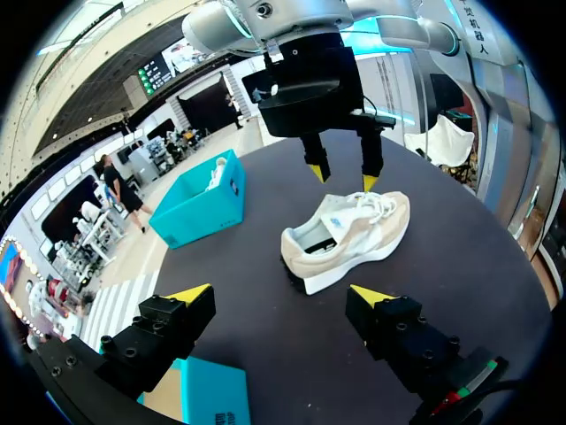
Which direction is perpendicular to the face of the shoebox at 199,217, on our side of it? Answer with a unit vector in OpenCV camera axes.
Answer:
(0.17, 0.60, -0.78)
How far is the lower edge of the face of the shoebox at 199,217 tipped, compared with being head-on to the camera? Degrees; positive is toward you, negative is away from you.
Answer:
-39
